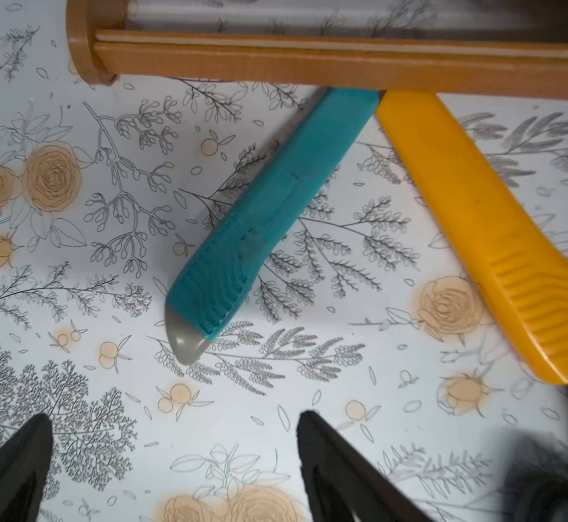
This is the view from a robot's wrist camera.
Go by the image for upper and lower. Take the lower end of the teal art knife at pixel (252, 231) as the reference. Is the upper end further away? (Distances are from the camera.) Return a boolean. true
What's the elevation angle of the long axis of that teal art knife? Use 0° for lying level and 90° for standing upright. 2 degrees
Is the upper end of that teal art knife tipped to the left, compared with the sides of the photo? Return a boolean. false
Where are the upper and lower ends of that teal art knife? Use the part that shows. (360, 80) and (167, 350)
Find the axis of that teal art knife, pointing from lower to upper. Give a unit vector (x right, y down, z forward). (0.58, -0.80, 0.13)
